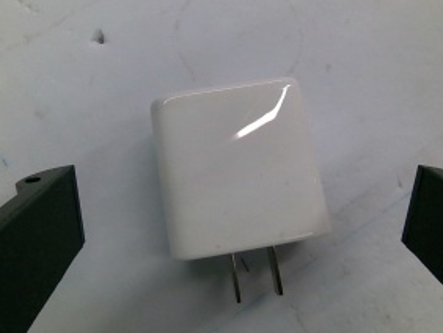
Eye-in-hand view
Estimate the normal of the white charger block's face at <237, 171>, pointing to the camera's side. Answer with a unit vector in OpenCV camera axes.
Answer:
(0.06, -0.17, -0.98)
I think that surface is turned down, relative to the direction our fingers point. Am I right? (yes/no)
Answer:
no
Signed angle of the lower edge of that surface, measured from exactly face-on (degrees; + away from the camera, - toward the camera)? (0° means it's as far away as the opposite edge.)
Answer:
-9
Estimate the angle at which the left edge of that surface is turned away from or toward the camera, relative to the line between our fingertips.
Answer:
2° toward the camera
